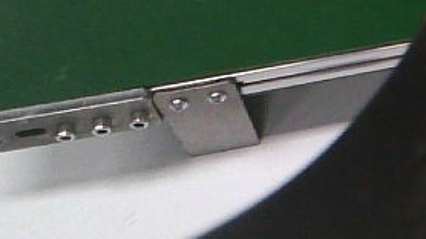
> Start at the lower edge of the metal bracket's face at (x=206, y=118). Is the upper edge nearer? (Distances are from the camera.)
Yes.
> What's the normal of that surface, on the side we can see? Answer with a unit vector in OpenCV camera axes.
[0.02, 0.91, -0.42]
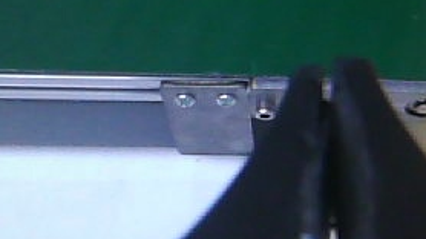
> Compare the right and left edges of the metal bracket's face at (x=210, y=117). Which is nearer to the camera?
The right edge.
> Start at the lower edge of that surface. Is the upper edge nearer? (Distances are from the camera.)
Yes.
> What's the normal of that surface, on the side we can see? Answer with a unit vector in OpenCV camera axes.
[-0.10, 0.92, -0.39]
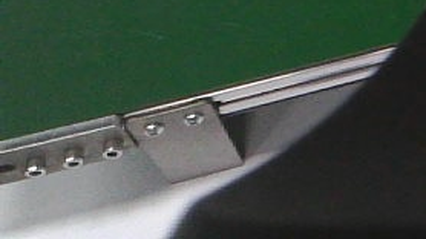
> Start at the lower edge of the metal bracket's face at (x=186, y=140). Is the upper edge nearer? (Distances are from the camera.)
Yes.
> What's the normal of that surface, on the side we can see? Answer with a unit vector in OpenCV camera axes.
[0.08, 0.89, -0.45]
